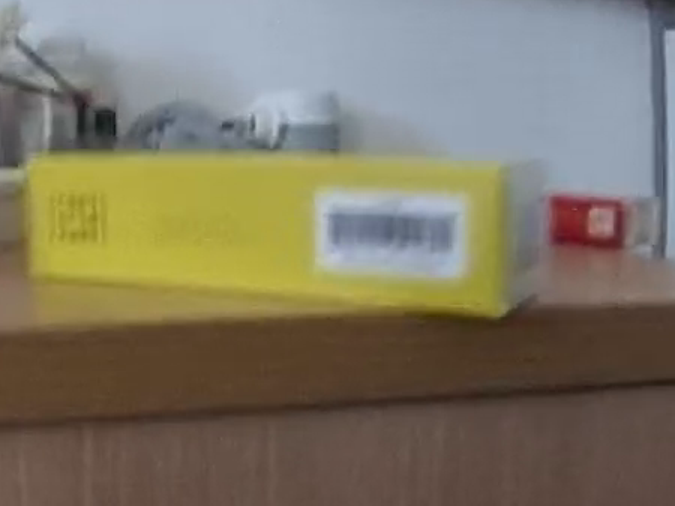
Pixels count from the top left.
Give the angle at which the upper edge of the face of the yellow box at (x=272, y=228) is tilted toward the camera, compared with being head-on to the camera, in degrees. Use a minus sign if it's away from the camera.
3

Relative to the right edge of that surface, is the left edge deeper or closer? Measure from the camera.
deeper

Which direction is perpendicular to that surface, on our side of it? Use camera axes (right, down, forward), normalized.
(-0.39, 0.06, -0.92)

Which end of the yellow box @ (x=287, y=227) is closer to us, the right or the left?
right

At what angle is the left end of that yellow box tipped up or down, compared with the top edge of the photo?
up by 3 deg

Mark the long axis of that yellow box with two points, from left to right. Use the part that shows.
(x=26, y=216) and (x=544, y=245)

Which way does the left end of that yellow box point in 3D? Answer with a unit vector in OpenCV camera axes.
(-0.92, -0.06, 0.39)

